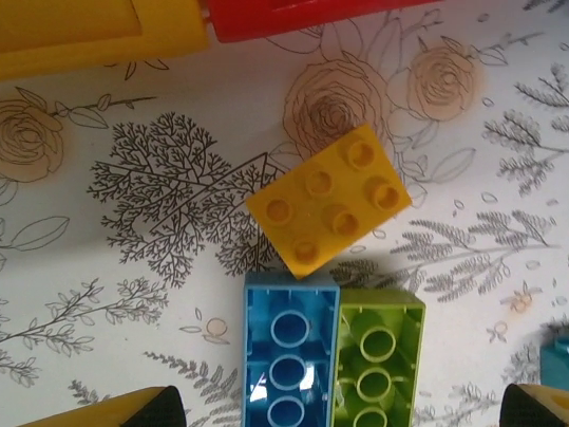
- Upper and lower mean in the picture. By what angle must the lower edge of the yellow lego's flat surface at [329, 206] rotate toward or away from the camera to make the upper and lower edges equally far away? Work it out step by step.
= Normal (right, down, forward): x=0.04, y=0.08, z=-1.00
Result: turn it toward the camera by 4°
